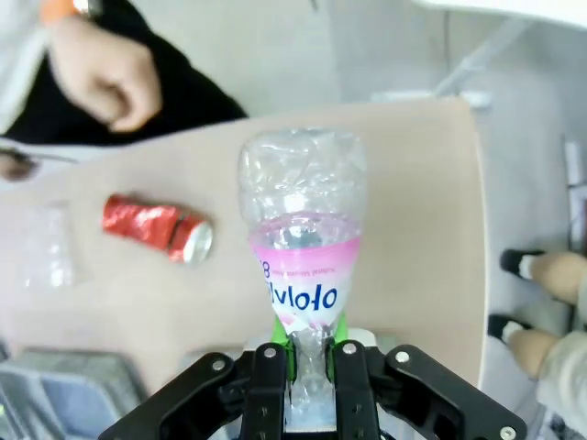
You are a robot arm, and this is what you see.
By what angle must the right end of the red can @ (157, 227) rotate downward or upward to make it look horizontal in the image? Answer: turn it 19° up
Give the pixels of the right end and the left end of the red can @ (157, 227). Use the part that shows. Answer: (210, 245) and (103, 208)
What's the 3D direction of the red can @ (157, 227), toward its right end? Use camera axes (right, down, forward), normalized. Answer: [0.96, 0.29, -0.05]
